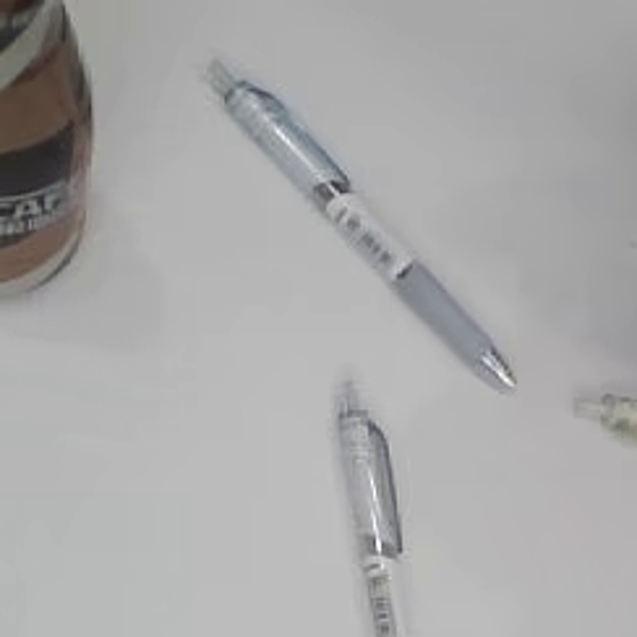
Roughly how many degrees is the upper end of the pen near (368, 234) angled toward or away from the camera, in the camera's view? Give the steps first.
Ends: upper (212, 64); lower (510, 389)
Axis, lower to upper (right, down, forward): (-0.68, -0.72, 0.14)
Result: 9 deg away.

